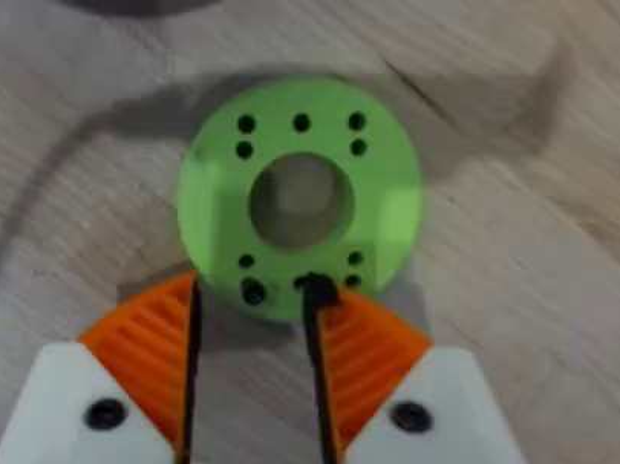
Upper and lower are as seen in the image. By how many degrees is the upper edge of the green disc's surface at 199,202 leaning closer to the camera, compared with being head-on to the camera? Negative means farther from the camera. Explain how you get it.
Normal (right, down, forward): x=0.14, y=0.17, z=-0.98
Result: 7

